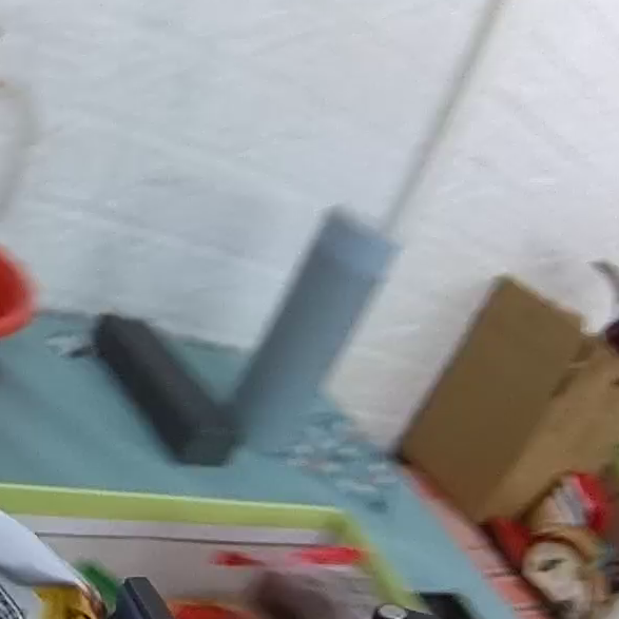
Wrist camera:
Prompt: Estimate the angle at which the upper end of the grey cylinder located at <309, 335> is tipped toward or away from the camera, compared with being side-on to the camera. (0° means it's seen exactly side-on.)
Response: Toward the camera by 15 degrees.

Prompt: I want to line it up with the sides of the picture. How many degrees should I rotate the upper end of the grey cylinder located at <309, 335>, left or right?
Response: Turn it left by 28 degrees.

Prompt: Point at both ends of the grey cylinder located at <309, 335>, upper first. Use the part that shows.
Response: <366, 222> and <248, 447>

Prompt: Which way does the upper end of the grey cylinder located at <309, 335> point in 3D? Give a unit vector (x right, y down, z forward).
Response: [0.46, -0.86, -0.23]

